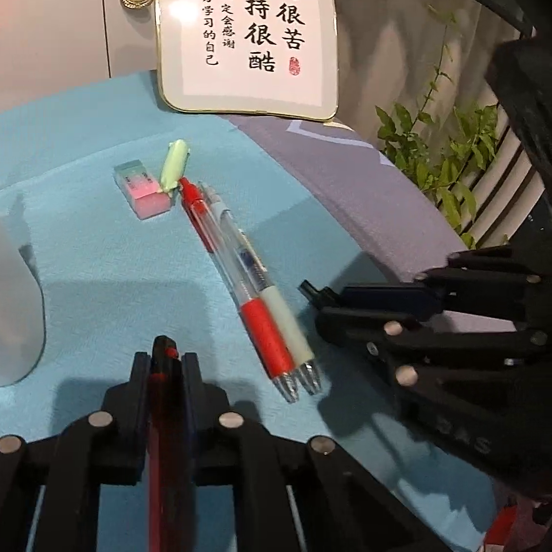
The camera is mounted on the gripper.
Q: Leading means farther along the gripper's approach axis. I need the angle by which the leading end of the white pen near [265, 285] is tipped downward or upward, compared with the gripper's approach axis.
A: up by 43°
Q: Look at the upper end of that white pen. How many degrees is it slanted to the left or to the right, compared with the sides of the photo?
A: left by 30°
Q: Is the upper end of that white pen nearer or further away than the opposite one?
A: further away
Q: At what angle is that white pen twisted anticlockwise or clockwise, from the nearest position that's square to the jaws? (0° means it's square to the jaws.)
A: anticlockwise by 27°
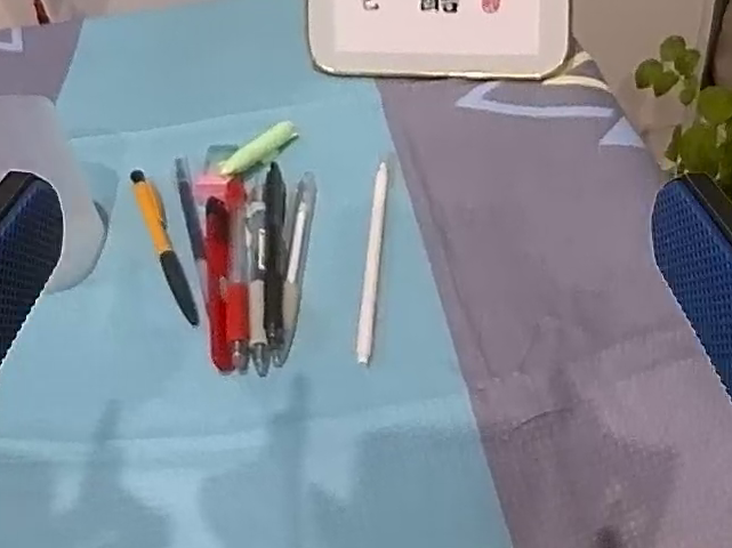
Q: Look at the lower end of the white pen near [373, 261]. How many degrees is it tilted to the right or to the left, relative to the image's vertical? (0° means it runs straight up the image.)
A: left by 6°
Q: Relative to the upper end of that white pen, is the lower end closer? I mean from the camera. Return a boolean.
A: true
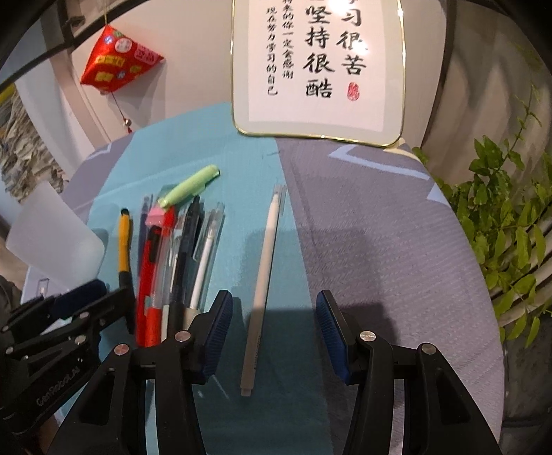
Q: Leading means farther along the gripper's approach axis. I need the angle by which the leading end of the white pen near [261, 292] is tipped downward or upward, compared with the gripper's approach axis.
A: up by 44°
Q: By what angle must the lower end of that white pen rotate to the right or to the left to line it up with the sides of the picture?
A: turn it right by 9°
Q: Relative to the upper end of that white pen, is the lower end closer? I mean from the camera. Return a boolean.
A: true
